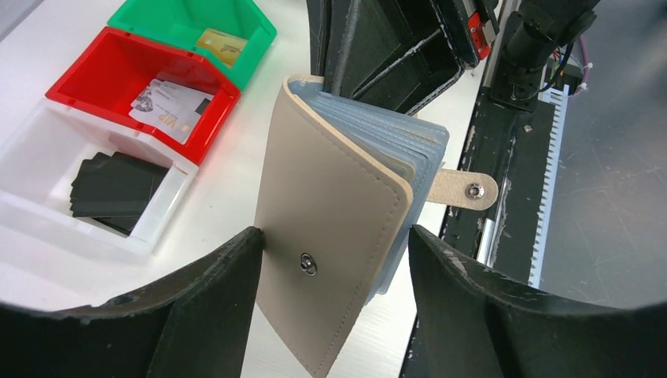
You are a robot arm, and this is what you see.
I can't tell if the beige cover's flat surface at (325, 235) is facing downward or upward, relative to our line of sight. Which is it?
Downward
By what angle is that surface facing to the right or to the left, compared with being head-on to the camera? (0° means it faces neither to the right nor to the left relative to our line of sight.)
42° to the left
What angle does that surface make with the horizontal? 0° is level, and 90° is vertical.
53°
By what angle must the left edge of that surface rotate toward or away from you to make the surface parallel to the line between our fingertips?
Turn it 37° toward me
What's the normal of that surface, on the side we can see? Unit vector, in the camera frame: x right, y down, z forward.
x=-0.61, y=0.22, z=-0.76
